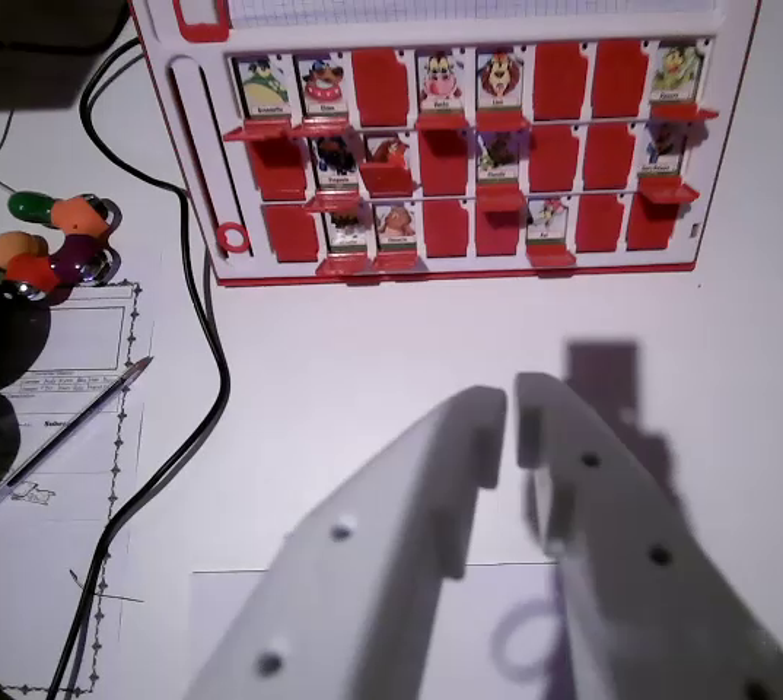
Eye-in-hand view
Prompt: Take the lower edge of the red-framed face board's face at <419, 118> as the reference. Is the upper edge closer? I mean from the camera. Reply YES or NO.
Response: YES

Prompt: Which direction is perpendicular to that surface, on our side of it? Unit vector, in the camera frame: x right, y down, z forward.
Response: x=-0.06, y=0.61, z=-0.79

